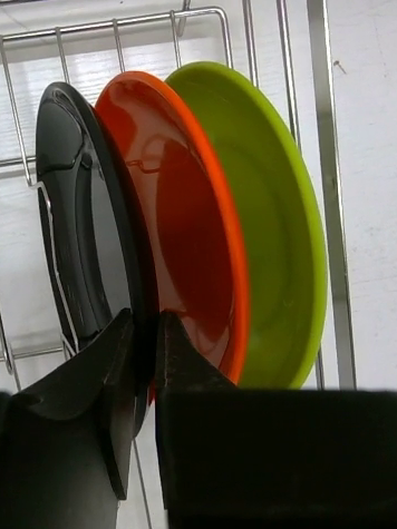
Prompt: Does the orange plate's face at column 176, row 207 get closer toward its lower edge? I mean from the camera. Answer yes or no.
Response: no

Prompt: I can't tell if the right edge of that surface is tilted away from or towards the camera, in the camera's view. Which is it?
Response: towards the camera

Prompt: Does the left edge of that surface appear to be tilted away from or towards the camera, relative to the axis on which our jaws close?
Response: away from the camera

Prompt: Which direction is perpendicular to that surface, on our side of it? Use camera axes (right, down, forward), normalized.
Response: [-0.68, 0.21, -0.70]

